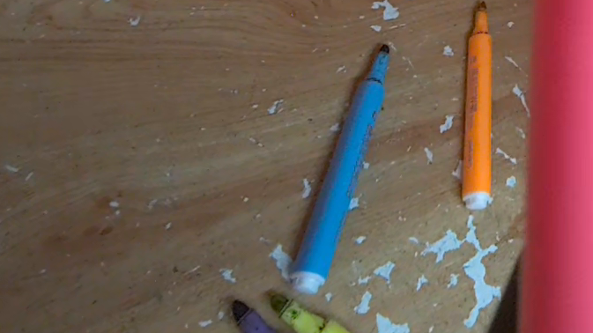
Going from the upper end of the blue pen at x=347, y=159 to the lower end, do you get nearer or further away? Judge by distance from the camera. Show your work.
Ends: lower x=302, y=293; upper x=386, y=44
Axis, upper to lower (right, down, forward): [-0.30, 0.90, -0.31]
Result: Nearer.
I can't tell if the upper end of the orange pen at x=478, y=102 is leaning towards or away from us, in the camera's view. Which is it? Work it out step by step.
Ends: upper x=479, y=2; lower x=477, y=210
Axis, lower to upper (right, down, forward): [0.11, -0.94, 0.32]
Result: Away.
